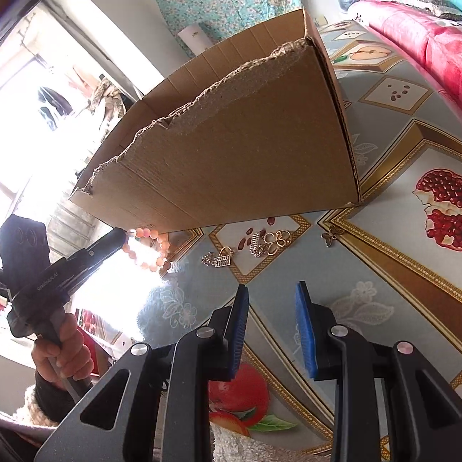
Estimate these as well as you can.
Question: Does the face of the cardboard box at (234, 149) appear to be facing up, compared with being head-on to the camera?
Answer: No.

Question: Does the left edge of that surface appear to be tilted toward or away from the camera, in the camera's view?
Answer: Away.

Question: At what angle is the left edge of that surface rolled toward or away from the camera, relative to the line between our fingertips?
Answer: 6 deg away.

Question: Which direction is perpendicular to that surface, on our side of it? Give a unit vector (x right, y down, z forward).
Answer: [-0.18, 0.90, -0.41]

